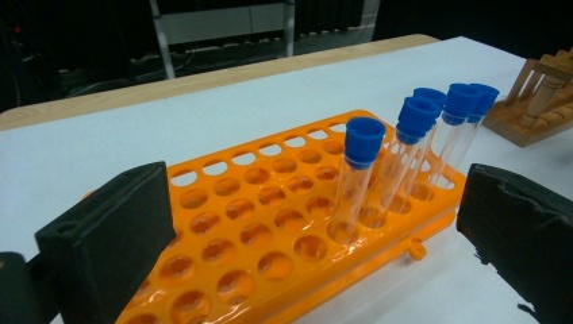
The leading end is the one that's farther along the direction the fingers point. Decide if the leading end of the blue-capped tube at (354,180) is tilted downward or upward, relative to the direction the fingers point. Downward
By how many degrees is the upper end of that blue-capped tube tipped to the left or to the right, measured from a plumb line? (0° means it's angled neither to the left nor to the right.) 0 degrees
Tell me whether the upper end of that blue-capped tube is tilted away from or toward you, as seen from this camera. Toward me
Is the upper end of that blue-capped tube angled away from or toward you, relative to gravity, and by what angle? Toward me by 5 degrees
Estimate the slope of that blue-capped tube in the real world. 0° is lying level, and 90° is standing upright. 85 degrees
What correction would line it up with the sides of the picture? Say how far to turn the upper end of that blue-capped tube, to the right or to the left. Turn it to the left by 14 degrees
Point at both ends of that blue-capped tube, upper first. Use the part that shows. (369,117) and (339,242)
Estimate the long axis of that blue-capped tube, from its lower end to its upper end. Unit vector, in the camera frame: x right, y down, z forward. x=0.00, y=-0.70, z=-0.71
